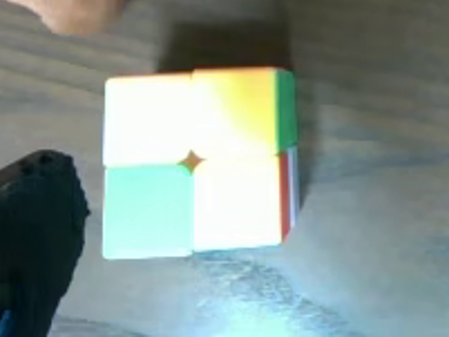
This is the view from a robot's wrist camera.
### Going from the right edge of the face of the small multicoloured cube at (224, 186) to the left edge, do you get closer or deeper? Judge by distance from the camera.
deeper

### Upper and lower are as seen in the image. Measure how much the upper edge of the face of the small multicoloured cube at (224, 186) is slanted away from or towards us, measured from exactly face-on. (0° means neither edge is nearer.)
towards by 4°

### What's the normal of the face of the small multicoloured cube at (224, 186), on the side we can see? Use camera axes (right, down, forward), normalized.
x=-0.19, y=0.05, z=-0.98

